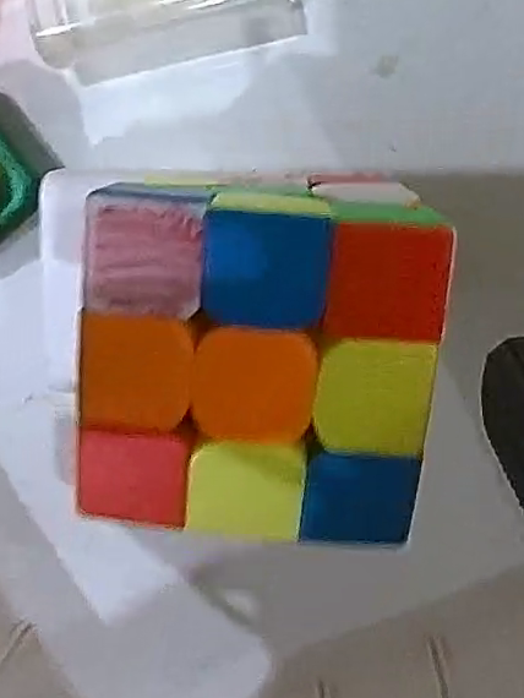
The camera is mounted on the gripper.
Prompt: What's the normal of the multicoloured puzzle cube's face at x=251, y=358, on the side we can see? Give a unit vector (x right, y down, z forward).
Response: x=-0.02, y=0.31, z=-0.95

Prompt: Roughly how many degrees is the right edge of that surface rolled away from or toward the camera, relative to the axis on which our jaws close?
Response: Toward by 5°

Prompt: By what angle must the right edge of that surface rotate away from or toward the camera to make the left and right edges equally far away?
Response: Turn it away from the camera by 2°

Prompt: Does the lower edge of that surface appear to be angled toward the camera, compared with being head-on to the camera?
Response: No

